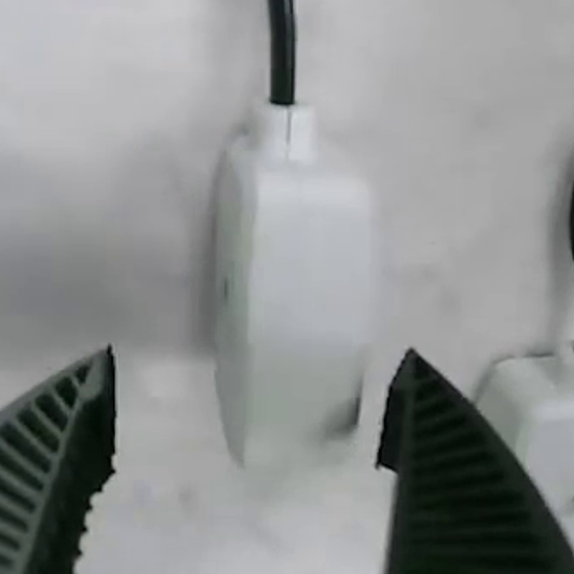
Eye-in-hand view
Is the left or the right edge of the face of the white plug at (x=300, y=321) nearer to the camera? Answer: The left edge
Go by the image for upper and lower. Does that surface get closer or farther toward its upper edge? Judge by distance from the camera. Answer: Closer
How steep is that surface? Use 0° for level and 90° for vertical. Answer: 16 degrees
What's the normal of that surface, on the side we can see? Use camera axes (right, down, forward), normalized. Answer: x=0.18, y=0.36, z=-0.92
